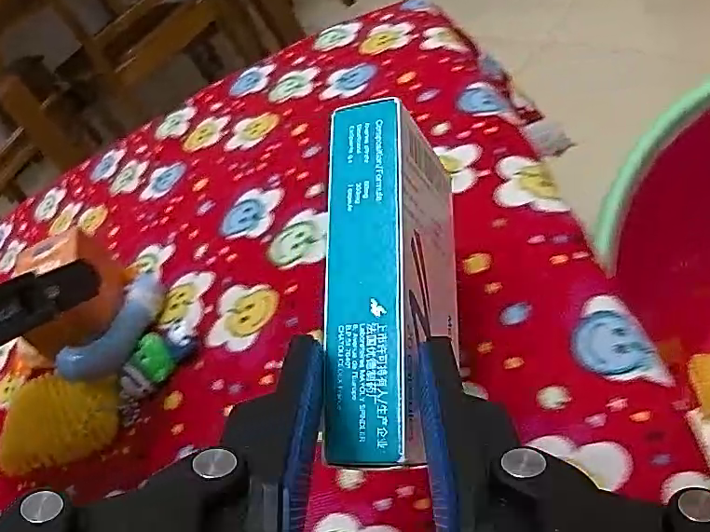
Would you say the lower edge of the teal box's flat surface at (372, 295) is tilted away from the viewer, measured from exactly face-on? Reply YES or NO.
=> NO
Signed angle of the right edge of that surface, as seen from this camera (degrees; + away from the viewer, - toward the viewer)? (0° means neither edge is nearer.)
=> -19
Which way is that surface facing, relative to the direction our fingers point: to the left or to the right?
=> left
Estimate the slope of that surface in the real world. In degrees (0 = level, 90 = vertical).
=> 22°
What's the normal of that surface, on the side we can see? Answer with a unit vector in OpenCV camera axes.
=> x=-0.34, y=-0.29, z=-0.89
